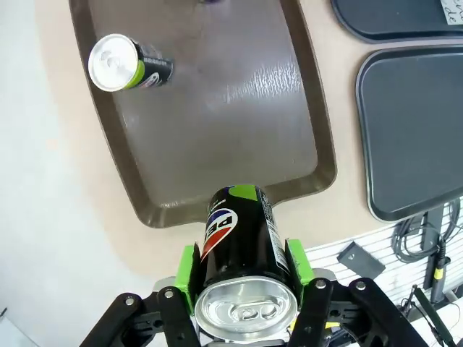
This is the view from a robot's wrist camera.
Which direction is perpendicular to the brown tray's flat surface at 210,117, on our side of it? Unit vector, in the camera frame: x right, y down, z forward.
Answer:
x=-0.04, y=0.34, z=-0.94
